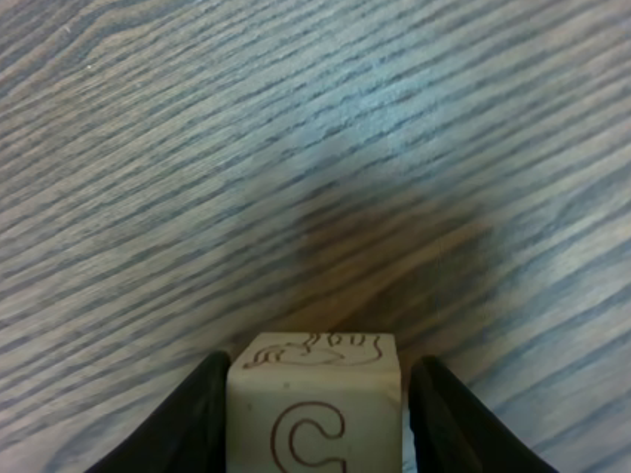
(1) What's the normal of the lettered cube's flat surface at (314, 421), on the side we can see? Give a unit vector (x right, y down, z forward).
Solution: (-0.09, 0.03, -1.00)
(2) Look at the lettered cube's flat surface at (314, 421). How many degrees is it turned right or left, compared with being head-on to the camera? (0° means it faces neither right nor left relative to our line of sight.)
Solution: 5 deg left.
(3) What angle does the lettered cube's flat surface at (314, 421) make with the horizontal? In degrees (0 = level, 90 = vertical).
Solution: 2 deg.
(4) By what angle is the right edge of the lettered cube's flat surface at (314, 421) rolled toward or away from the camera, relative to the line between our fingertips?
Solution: 2 deg toward the camera.
